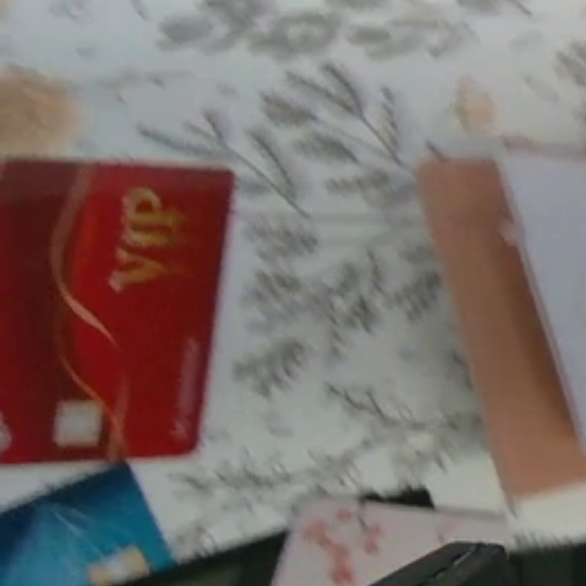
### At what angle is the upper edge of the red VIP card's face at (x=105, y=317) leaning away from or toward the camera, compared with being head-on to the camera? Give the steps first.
Normal (right, down, forward): x=-0.17, y=-0.29, z=-0.94
Result: away by 16°

